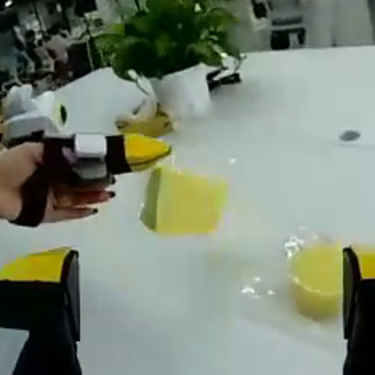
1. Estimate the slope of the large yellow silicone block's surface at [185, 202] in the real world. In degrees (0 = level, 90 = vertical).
79 degrees.
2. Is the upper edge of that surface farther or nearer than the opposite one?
Nearer.
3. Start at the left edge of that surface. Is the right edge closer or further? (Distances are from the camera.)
Further.
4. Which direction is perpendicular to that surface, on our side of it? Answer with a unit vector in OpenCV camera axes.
(0.33, 0.25, -0.91)
